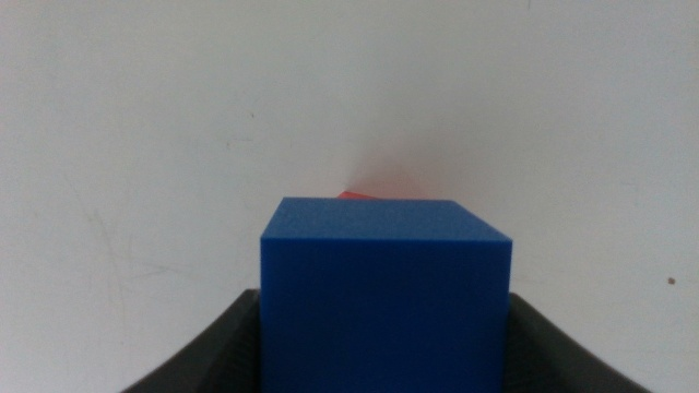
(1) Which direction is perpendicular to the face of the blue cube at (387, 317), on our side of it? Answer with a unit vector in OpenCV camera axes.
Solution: (0.04, 0.11, -0.99)
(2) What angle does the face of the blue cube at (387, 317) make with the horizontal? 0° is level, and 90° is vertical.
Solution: 6 deg
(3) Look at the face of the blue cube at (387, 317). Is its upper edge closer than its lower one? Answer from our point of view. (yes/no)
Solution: Yes
